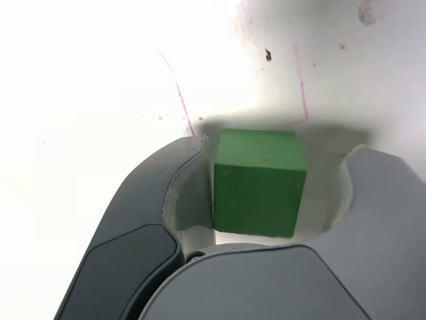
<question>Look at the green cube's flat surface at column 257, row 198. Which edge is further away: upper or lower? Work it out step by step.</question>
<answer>Normal (right, down, forward): [-0.08, 0.41, -0.91]
Result: the lower edge</answer>
